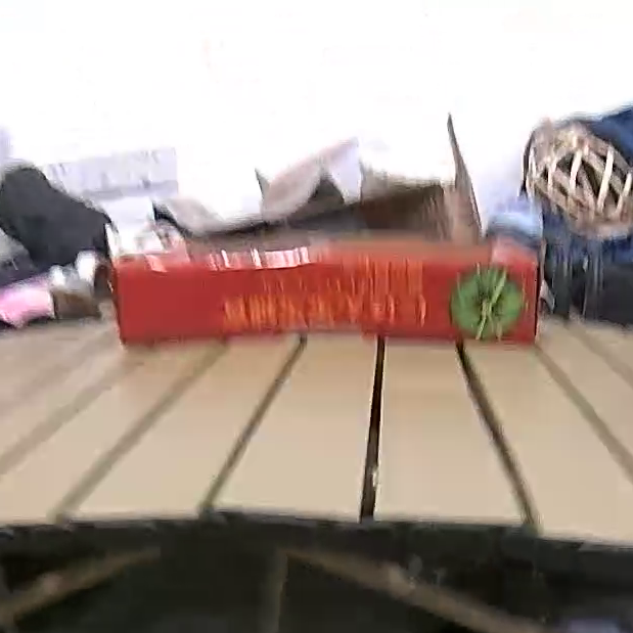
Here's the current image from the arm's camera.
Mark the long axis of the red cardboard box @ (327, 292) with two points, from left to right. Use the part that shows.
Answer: (115, 302) and (538, 305)
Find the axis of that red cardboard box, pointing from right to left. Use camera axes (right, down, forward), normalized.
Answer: [-1.00, 0.00, 0.10]
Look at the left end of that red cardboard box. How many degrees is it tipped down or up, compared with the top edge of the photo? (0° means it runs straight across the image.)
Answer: 0°.
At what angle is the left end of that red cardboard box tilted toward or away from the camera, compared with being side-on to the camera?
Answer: 5° away.
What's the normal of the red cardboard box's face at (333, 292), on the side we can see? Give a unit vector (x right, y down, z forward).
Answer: [-0.09, 0.19, -0.98]
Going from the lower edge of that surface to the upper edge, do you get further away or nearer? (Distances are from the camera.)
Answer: Nearer.
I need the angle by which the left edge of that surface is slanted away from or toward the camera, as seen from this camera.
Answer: 4° away.
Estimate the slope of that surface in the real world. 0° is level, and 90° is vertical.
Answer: 88°.
